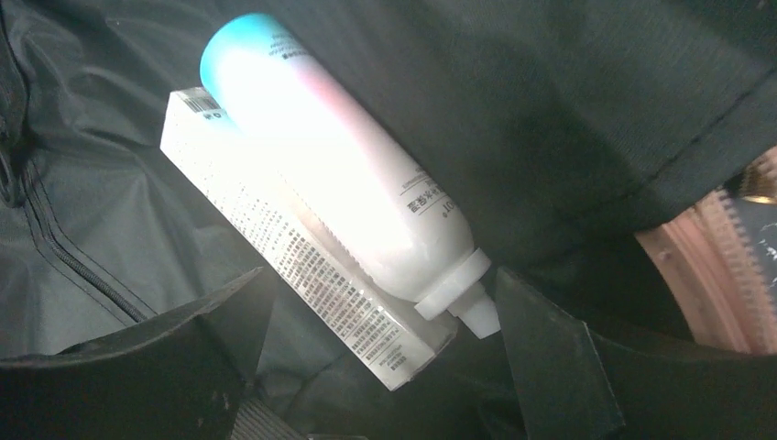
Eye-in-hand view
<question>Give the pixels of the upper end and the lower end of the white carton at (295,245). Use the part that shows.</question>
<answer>(161,101) and (418,376)</answer>
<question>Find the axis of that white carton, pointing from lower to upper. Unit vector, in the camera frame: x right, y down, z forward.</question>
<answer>[-0.70, -0.68, 0.21]</answer>
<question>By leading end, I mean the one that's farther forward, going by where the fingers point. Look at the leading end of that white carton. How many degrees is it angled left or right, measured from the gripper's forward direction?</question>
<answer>46° left.</answer>
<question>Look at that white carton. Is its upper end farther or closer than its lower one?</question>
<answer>Farther.</answer>
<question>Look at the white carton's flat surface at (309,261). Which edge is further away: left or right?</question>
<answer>The left edge.</answer>
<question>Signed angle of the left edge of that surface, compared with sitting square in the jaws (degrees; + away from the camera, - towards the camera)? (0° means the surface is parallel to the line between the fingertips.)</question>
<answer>28</answer>
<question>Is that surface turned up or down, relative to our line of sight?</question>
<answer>Down.</answer>
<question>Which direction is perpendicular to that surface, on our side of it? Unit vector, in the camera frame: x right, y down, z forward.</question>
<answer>[-0.46, 0.22, -0.86]</answer>
